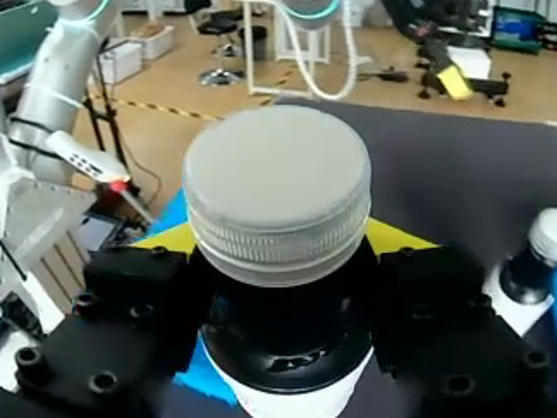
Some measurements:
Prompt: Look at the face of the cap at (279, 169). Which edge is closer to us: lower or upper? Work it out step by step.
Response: Normal (right, down, forward): (-0.06, -0.54, -0.84)
Result: The lower edge.

